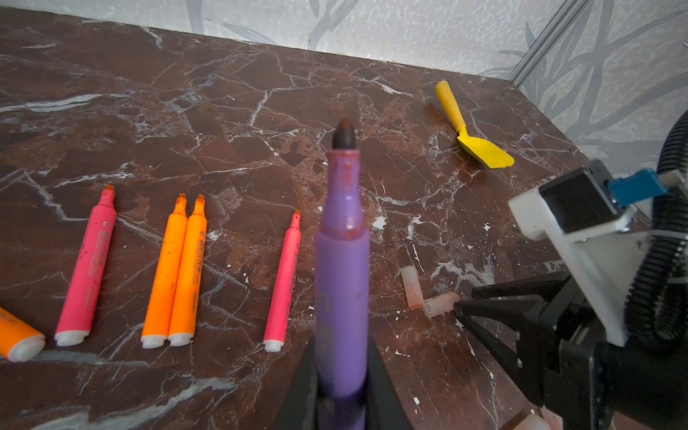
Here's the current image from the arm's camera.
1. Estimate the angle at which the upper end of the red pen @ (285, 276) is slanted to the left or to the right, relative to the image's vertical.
right by 10°
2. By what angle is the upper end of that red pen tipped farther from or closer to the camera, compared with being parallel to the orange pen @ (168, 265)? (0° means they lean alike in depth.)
0°
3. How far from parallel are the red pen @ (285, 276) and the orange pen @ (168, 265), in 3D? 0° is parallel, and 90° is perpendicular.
13°
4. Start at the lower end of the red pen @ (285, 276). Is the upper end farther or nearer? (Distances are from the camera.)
farther
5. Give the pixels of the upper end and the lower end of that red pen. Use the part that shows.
(297, 210) and (272, 352)
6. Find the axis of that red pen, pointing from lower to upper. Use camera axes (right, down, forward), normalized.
(0.04, -0.81, 0.58)
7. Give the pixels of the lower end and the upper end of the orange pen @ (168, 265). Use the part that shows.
(152, 348) and (182, 193)
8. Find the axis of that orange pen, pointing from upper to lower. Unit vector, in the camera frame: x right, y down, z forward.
(0.19, 0.83, -0.53)
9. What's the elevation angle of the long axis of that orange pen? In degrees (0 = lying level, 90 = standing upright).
0°
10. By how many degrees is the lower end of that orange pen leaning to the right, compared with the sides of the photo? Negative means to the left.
-11
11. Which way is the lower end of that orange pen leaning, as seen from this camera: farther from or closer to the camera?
closer
